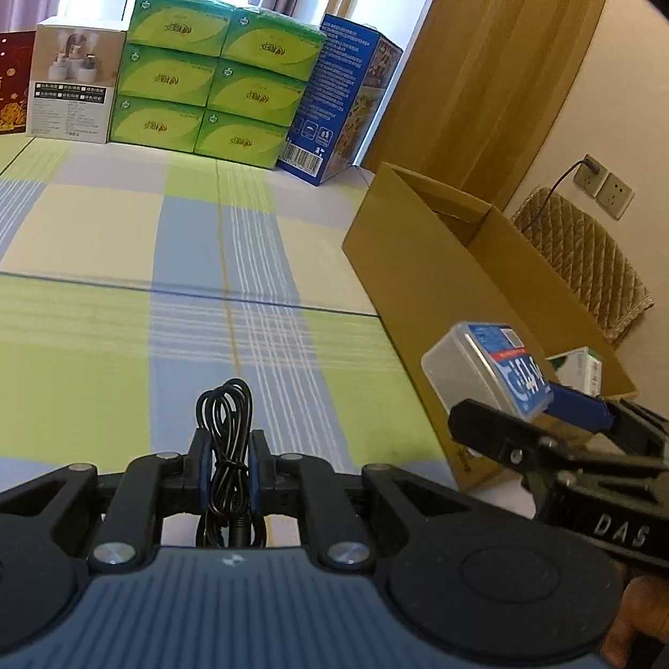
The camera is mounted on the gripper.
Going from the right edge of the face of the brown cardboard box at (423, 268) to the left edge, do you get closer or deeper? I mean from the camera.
deeper

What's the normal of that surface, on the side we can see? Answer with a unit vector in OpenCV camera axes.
x=-0.87, y=-0.04, z=-0.50

